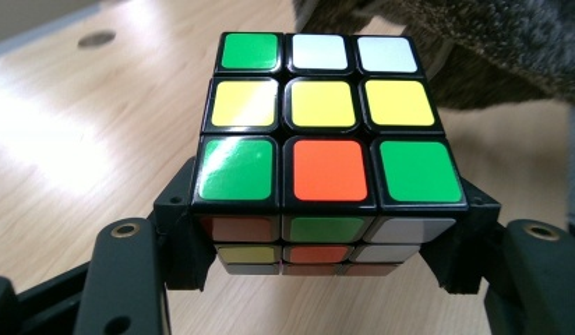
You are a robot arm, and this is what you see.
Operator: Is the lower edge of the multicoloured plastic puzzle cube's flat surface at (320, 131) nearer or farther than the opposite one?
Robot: Nearer.
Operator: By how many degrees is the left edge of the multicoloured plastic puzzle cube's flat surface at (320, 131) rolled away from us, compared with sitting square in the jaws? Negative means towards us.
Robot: 0
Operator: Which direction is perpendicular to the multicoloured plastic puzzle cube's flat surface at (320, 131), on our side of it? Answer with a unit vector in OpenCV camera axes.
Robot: x=0.03, y=-0.50, z=-0.87
